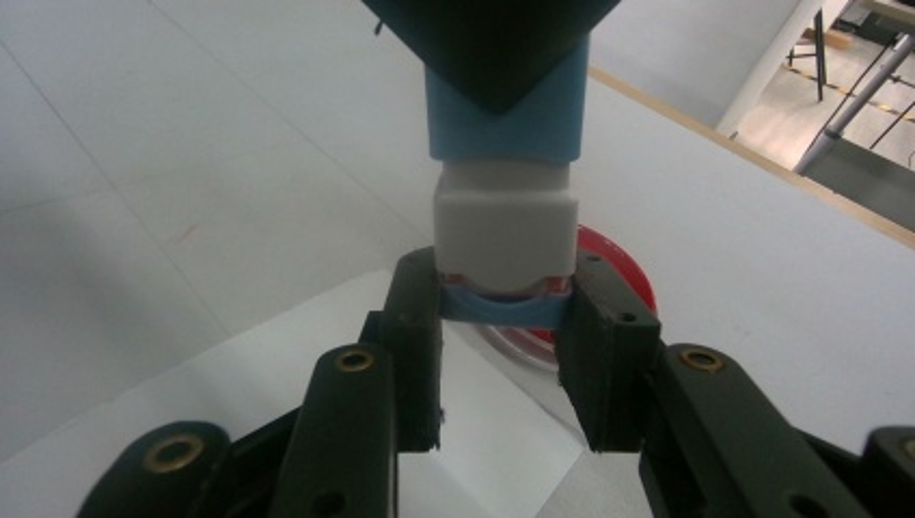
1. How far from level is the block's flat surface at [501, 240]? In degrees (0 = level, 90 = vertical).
68°
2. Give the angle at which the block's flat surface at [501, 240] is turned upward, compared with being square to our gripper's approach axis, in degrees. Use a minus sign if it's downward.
-1
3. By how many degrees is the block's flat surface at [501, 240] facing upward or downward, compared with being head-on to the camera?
Down by 17°
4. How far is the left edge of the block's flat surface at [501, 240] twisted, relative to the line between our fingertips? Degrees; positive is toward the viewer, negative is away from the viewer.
-7
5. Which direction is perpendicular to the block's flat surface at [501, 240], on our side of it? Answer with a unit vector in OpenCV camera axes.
[-0.11, 0.32, -0.94]
